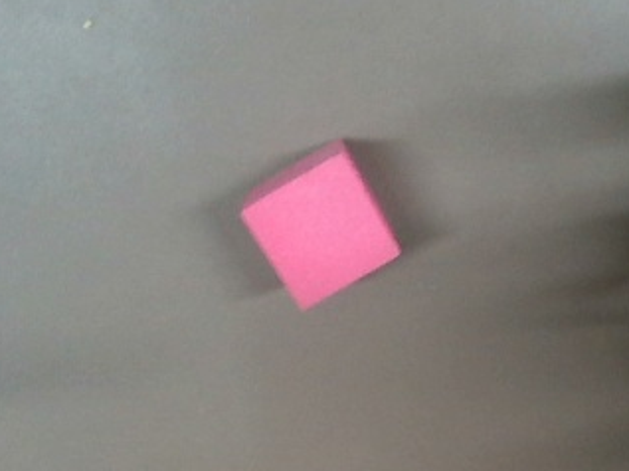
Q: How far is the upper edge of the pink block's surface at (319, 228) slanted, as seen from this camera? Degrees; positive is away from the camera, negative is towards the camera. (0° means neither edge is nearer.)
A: -12
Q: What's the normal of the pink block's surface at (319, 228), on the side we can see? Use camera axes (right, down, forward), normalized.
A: x=-0.03, y=0.22, z=-0.98
